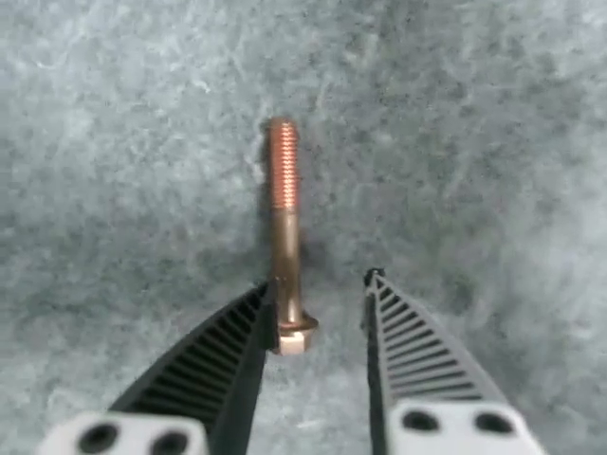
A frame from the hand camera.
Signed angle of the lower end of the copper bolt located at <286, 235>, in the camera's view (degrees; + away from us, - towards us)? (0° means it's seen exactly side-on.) 2
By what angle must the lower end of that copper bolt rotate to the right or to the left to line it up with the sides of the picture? Turn it 2 deg left.
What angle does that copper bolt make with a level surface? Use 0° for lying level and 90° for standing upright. 4 deg.
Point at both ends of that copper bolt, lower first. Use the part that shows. <291, 354> and <281, 118>
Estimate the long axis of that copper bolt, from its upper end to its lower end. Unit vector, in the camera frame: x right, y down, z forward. (0.04, 1.00, 0.02)
